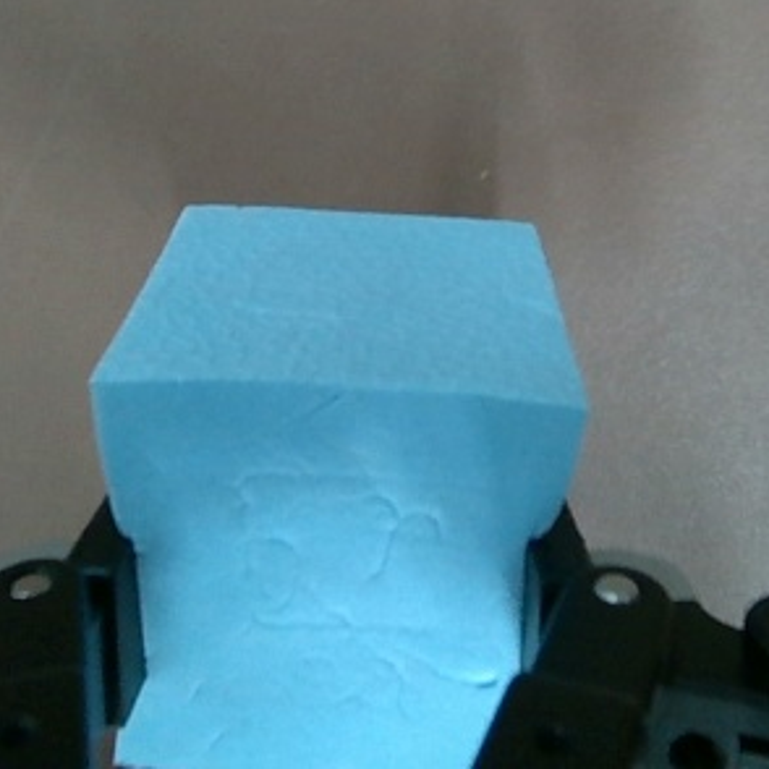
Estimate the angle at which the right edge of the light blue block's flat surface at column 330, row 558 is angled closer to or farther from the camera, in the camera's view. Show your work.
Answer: Normal (right, down, forward): x=-0.05, y=0.48, z=-0.87
Result: Closer to the camera by 6 degrees.
